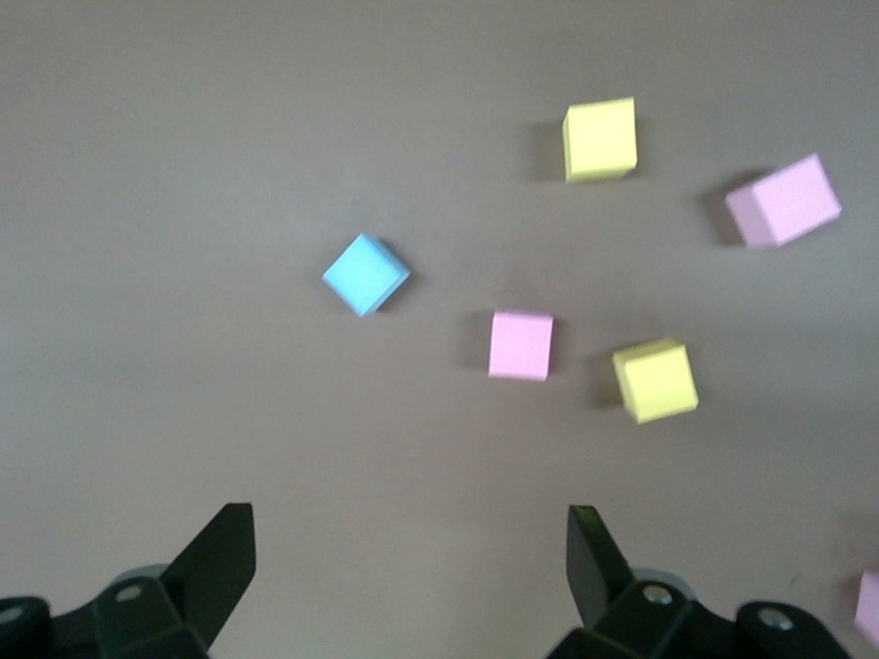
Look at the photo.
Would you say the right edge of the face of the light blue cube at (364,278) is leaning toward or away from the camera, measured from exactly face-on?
toward
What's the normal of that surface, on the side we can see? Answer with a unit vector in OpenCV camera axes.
[-0.11, 0.14, -0.98]
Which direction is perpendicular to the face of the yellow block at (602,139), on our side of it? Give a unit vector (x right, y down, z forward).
[-0.12, 0.15, -0.98]
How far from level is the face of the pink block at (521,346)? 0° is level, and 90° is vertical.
1 deg
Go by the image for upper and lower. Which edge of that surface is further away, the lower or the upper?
lower
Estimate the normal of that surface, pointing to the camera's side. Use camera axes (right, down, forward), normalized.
[-0.11, 0.13, -0.99]
